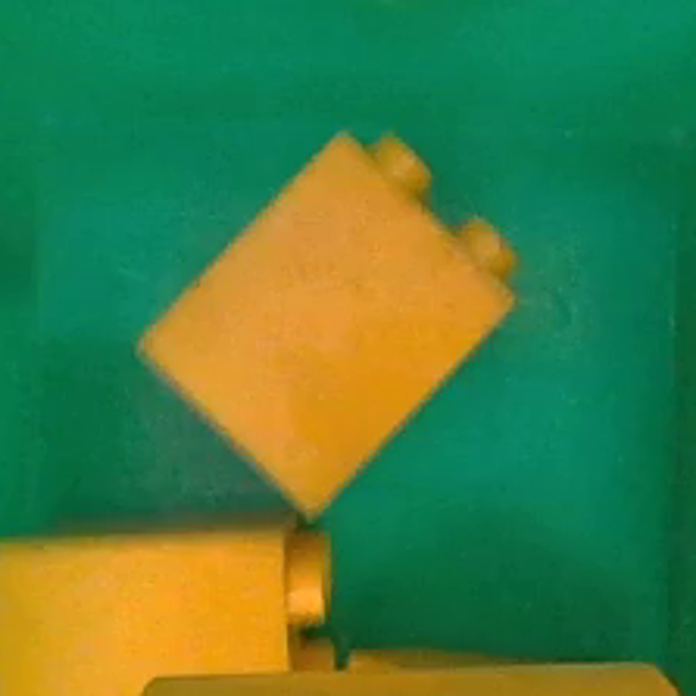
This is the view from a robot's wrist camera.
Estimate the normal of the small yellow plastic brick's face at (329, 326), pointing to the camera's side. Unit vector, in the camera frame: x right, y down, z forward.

x=-0.04, y=-0.07, z=-1.00

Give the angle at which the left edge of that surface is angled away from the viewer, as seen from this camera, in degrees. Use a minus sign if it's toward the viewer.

3

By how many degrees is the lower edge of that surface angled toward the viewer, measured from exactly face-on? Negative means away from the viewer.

5

